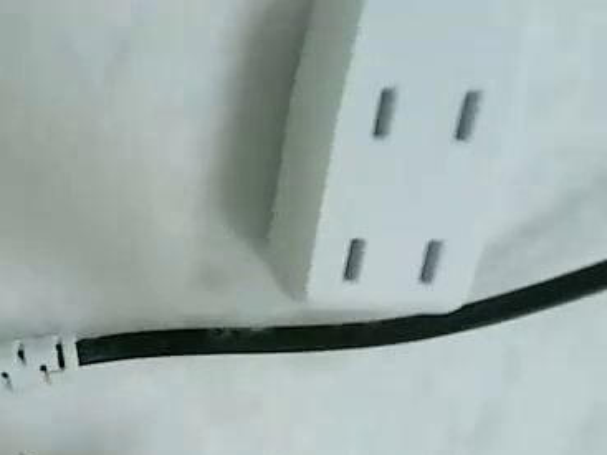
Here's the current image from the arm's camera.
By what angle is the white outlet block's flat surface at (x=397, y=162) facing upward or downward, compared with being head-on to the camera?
Down by 11 deg.
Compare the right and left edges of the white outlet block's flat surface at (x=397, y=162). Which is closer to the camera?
Left.
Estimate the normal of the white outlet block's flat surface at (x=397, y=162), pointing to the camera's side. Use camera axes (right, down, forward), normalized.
[0.29, 0.24, -0.93]
